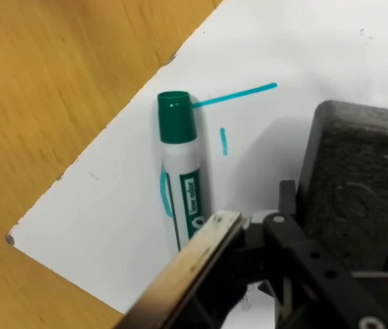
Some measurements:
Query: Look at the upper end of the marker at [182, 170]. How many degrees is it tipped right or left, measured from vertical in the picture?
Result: 7° left
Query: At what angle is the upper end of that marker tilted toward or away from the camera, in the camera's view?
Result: 23° toward
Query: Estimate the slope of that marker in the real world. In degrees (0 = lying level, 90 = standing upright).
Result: 1°
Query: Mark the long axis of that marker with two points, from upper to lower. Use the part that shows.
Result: [172, 91] and [191, 248]
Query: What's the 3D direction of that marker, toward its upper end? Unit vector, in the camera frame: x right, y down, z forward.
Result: [-0.09, -0.93, -0.35]
